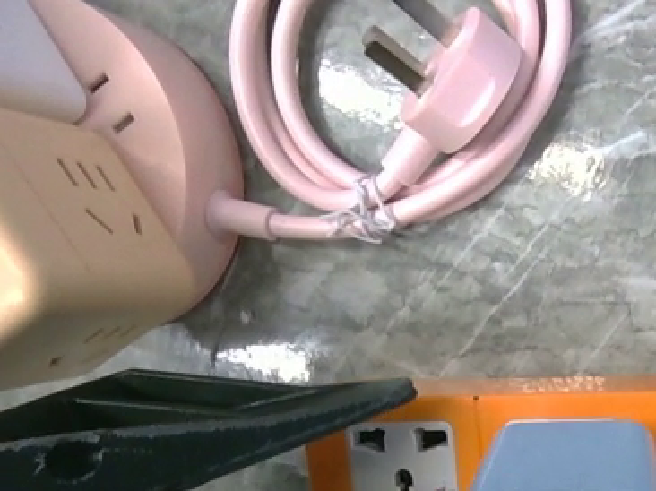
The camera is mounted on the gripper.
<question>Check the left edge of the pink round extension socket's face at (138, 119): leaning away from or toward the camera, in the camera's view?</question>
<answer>away from the camera</answer>
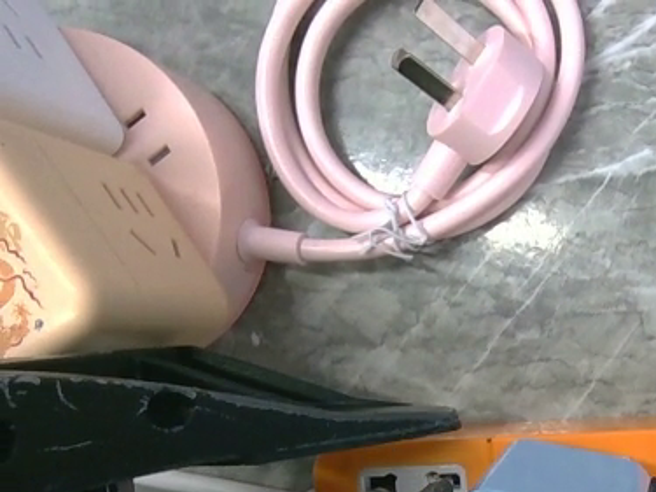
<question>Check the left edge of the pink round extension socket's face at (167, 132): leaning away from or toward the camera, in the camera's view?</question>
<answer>away from the camera</answer>
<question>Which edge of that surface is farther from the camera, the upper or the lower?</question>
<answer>the upper edge</answer>
